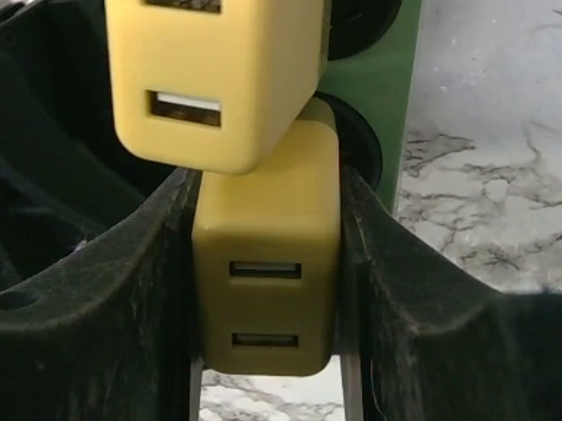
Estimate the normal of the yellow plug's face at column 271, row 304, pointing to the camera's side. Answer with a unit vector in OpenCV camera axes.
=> (-0.08, 0.58, -0.81)
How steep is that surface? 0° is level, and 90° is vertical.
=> 34 degrees.
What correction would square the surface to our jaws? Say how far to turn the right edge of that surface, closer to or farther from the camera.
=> Turn it farther from the camera by 3 degrees.
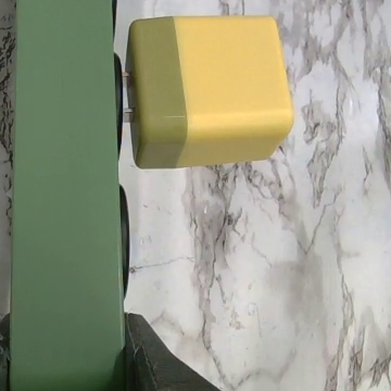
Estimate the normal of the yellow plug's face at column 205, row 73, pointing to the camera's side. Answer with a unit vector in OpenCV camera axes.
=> (0.26, -0.33, -0.91)
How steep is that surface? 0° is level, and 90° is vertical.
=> 27 degrees.
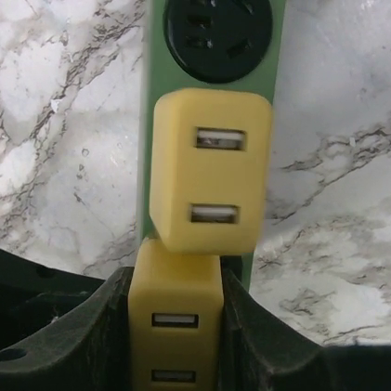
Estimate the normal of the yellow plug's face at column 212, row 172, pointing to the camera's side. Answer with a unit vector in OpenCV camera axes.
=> (-0.02, 0.17, -0.99)
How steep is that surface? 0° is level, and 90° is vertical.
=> 21 degrees.
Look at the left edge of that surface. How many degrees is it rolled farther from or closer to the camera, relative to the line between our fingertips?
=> Farther by 2 degrees.
